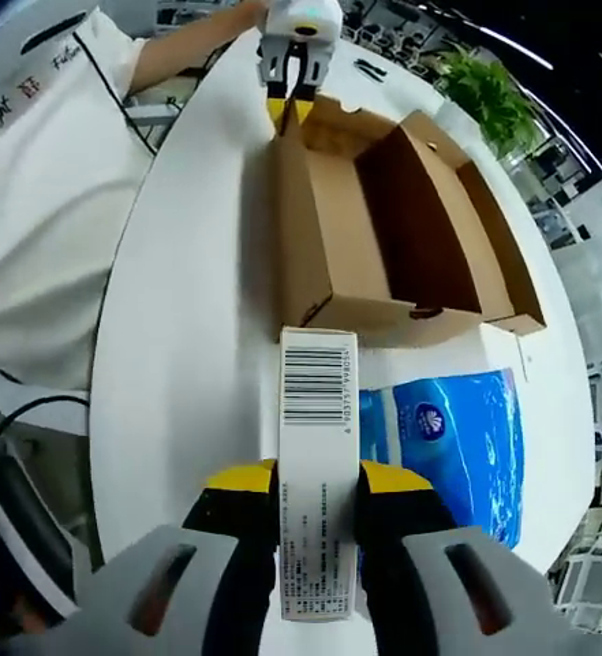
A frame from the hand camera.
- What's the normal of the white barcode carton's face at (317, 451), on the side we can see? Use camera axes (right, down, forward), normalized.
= (0.05, -0.35, -0.93)
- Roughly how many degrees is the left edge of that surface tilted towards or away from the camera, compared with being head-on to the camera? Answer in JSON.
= {"direction": "towards", "degrees": 6}
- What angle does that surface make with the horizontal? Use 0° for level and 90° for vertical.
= 18 degrees
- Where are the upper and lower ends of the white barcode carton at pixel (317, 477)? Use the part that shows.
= (318, 328) and (313, 620)
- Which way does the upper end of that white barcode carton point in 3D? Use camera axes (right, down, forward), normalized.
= (0.03, -0.94, 0.34)
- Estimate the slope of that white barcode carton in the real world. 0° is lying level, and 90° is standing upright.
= 2 degrees
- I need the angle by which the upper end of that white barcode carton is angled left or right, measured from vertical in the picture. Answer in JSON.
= {"direction": "right", "degrees": 1}
